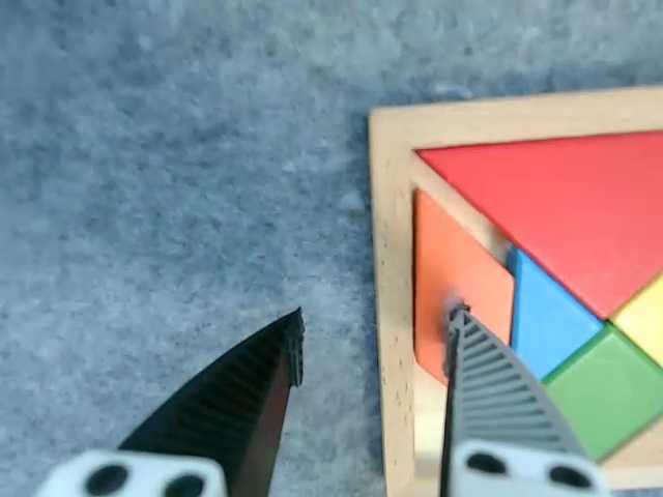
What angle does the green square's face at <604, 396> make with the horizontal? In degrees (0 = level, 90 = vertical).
2 deg.
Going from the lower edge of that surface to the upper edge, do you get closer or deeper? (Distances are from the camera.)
Closer.
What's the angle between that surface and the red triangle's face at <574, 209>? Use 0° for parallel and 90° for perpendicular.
2 deg.
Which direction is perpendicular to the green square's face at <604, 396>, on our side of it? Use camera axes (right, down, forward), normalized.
x=0.01, y=0.38, z=-0.93
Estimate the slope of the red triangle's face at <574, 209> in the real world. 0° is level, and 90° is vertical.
2 deg.
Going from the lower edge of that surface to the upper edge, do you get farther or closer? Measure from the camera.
Closer.
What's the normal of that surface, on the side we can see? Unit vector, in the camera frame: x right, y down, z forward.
x=0.00, y=0.34, z=-0.94
